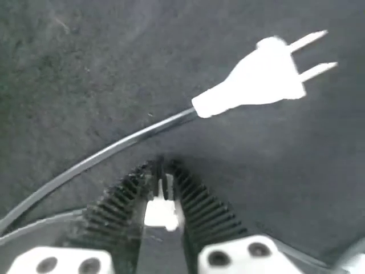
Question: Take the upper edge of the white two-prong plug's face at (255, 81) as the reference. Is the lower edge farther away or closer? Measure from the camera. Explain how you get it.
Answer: Normal (right, down, forward): [-0.05, 0.38, -0.92]
Result: Farther away

